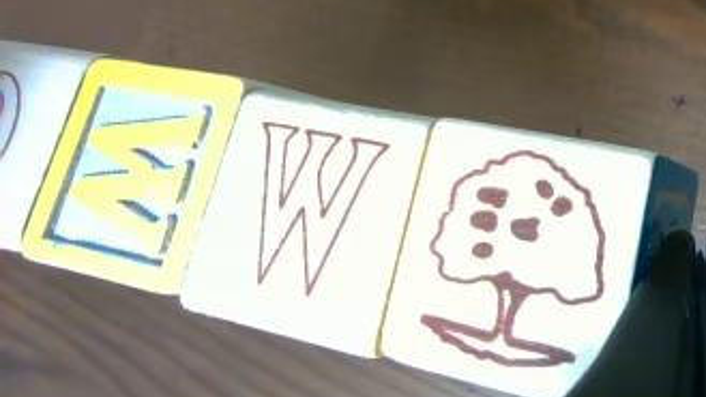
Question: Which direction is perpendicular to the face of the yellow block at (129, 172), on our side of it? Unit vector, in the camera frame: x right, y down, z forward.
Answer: (-0.64, -0.06, -0.77)

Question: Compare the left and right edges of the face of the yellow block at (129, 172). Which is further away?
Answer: the left edge

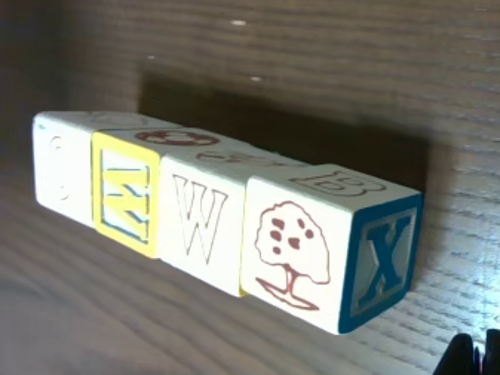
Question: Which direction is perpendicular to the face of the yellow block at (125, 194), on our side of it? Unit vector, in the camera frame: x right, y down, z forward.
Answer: (-0.76, 0.14, -0.64)

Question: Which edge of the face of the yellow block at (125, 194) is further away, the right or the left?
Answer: the left edge

